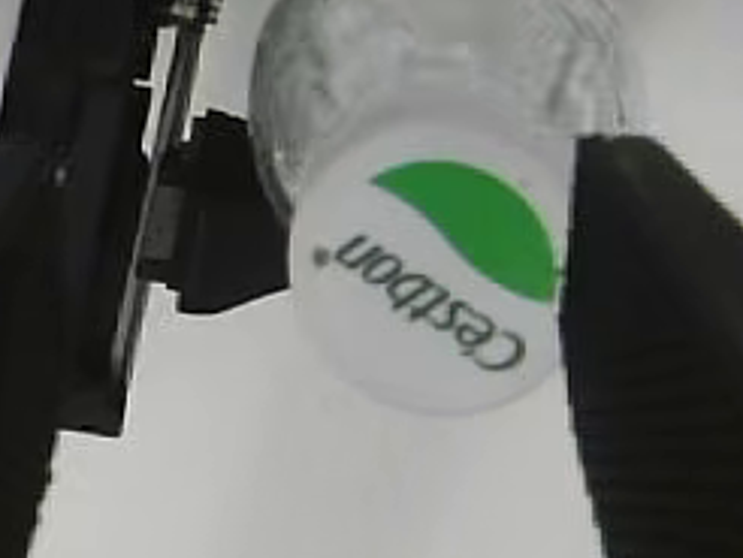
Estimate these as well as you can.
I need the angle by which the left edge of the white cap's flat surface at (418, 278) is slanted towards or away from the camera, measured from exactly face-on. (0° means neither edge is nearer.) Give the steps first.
Normal (right, down, forward): x=-0.10, y=0.35, z=-0.93
Result: 4 deg away.

